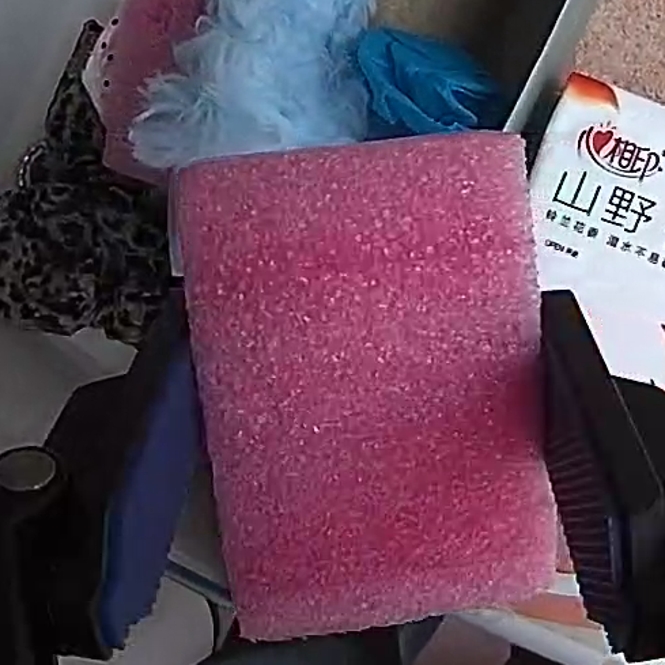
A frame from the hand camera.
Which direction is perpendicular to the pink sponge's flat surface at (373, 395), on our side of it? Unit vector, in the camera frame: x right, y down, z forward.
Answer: [-0.02, 0.17, -0.99]
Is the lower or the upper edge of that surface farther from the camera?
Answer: the lower edge
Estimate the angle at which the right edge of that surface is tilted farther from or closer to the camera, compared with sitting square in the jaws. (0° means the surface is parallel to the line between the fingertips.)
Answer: farther from the camera by 2 degrees
